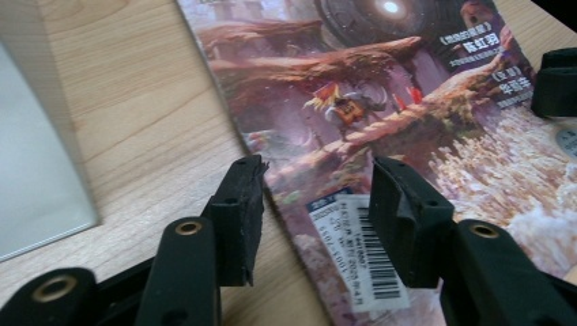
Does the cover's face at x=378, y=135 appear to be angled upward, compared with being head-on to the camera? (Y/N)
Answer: Y
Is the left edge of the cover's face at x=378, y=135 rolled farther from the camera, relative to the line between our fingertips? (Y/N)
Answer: N
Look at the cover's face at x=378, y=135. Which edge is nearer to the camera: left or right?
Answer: left
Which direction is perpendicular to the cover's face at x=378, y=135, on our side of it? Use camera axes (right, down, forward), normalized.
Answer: [0.21, -0.43, -0.88]
